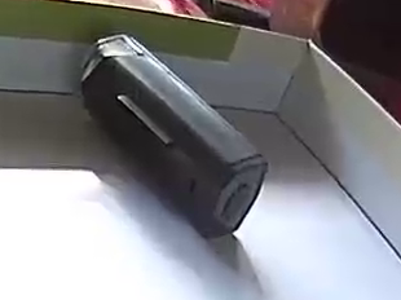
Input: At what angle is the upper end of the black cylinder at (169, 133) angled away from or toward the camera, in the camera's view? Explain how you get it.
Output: Ends: upper (86, 52); lower (249, 218)
Axis, lower to upper (right, down, forward): x=-0.62, y=-0.62, z=0.48
Result: away by 31°
